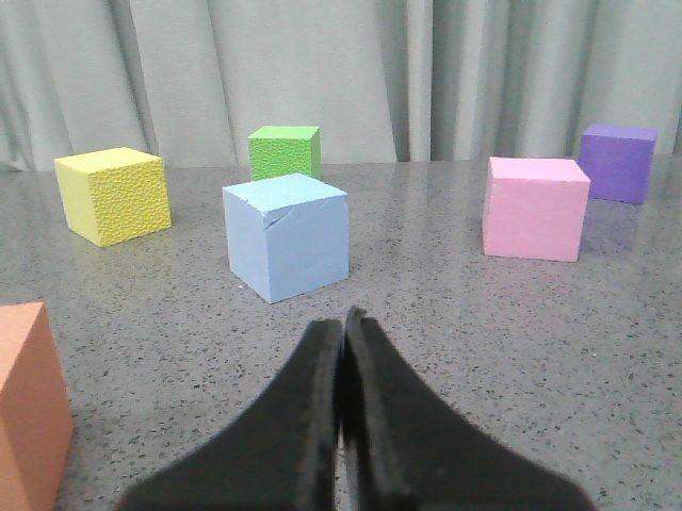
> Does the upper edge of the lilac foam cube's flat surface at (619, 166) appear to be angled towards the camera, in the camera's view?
Yes.
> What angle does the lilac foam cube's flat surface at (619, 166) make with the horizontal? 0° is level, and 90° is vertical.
90°.
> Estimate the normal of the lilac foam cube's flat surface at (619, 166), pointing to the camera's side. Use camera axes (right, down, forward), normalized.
[-0.54, 0.36, -0.76]
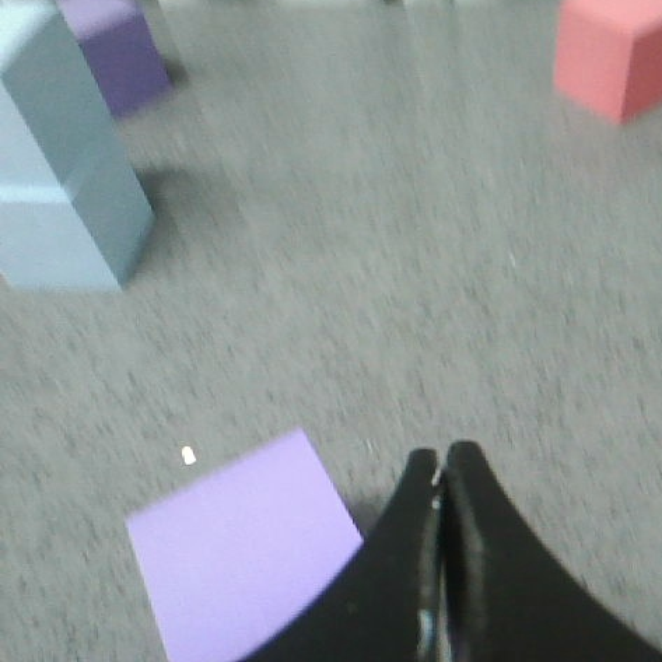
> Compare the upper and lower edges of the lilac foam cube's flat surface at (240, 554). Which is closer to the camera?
The lower edge.
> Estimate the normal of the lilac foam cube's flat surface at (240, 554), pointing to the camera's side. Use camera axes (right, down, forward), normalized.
[-0.15, -0.65, -0.75]
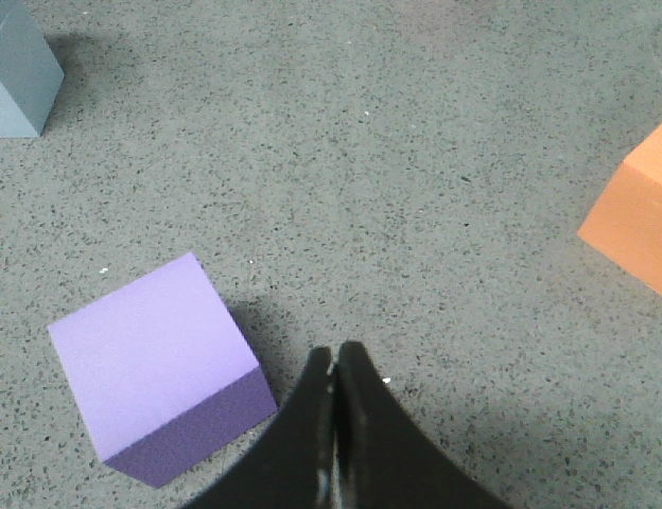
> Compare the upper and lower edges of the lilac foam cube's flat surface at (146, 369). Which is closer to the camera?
The lower edge.
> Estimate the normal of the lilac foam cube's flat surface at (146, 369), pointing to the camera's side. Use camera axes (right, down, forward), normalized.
[-0.01, -0.51, -0.86]
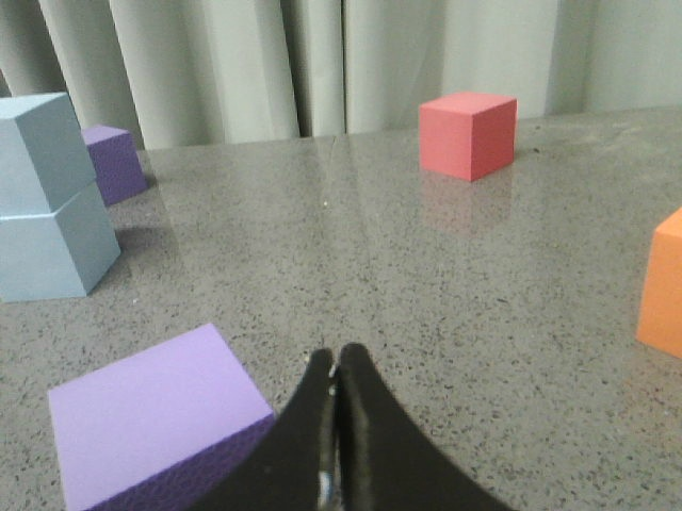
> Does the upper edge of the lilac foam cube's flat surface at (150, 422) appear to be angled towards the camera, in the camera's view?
No.
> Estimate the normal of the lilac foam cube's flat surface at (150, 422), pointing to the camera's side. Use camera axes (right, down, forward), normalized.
[-0.09, -0.87, -0.49]
